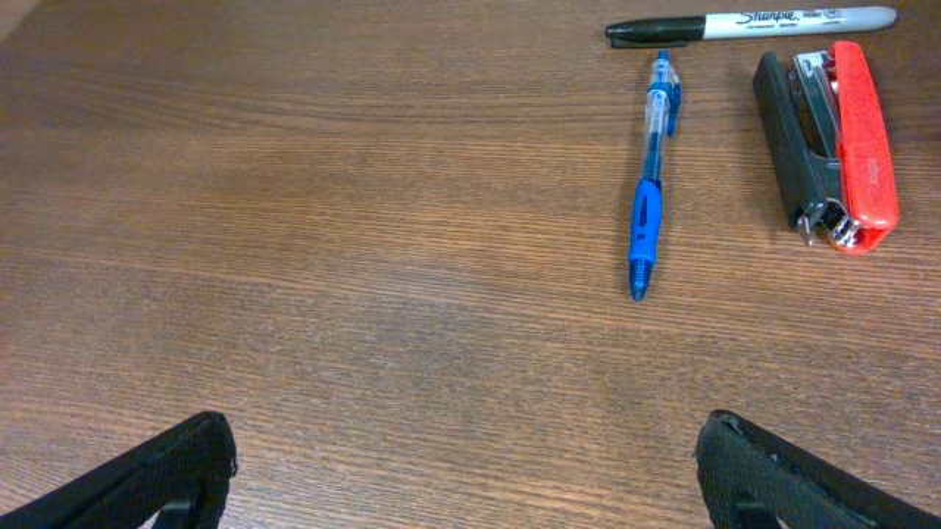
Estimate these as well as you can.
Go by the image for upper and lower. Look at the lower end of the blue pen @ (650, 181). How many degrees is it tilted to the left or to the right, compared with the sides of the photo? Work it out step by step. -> Ends: lower (635, 300); upper (667, 50)
Result: 7° to the left.
